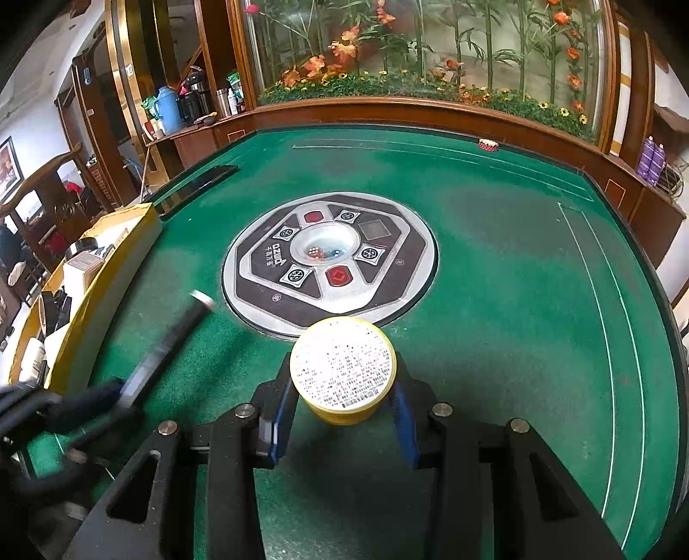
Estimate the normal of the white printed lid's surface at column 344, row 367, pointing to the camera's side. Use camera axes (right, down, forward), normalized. x=0.00, y=-0.65, z=-0.76
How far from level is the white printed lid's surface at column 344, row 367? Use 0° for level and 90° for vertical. 5°
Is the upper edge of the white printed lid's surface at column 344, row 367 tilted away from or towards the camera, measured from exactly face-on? away from the camera
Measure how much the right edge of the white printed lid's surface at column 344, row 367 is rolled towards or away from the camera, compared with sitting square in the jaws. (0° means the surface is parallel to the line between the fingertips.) towards the camera by 1°
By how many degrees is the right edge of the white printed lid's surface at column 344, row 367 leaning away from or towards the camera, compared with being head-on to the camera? 0°
